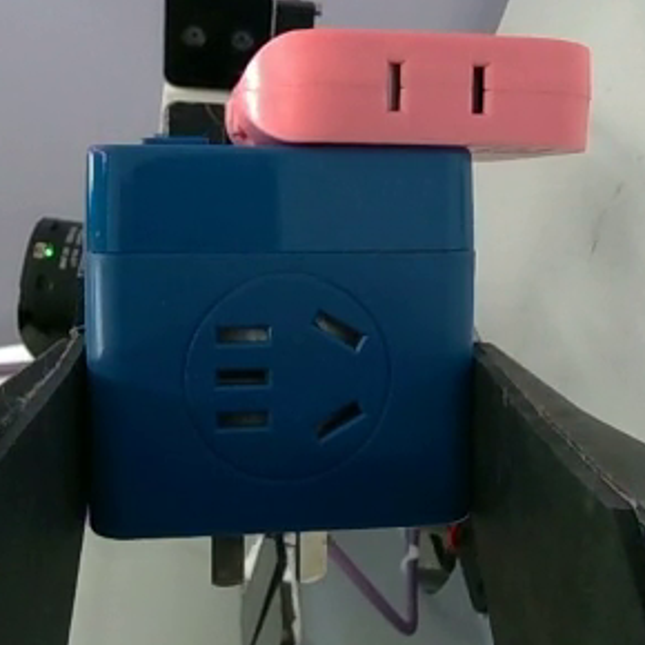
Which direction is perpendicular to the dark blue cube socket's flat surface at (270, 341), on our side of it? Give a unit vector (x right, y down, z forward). (0.14, 0.17, -0.98)
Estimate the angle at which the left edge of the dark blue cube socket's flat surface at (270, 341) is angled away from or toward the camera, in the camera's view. toward the camera by 5 degrees
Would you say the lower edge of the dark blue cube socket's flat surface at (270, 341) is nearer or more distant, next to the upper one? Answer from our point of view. more distant
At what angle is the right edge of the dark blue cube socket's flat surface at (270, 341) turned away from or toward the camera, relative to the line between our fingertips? away from the camera by 6 degrees
